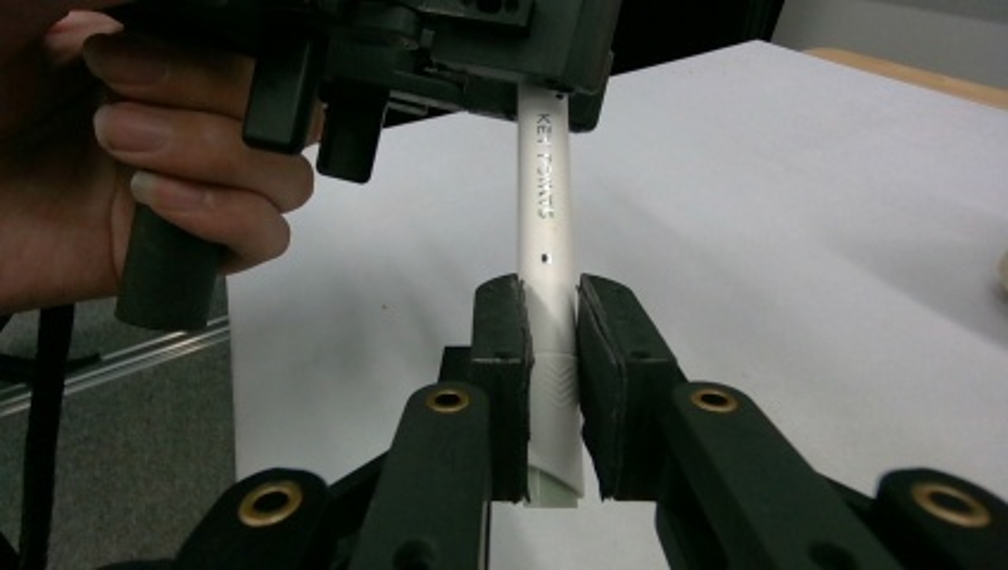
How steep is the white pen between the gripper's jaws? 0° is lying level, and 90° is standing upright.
29 degrees
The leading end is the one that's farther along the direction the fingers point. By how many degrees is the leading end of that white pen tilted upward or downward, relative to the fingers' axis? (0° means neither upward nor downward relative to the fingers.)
upward by 51 degrees
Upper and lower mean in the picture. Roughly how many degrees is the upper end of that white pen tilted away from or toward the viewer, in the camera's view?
away from the viewer by 24 degrees
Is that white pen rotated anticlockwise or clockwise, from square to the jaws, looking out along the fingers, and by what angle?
anticlockwise by 2 degrees
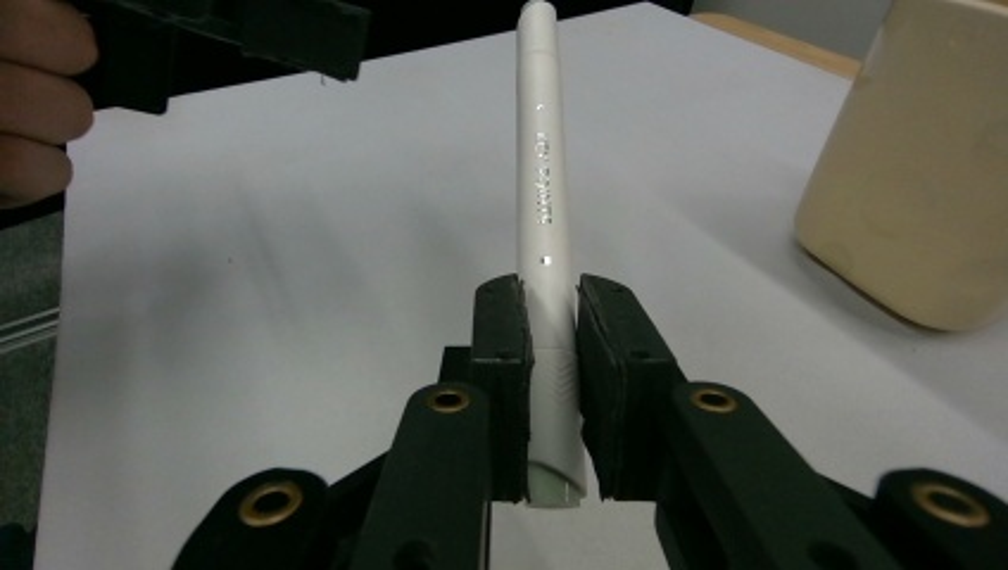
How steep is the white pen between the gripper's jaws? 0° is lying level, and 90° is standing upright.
19 degrees
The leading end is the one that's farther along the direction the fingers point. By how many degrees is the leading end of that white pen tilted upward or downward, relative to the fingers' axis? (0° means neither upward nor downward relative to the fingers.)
upward by 45 degrees
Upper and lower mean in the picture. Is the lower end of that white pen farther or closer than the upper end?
closer
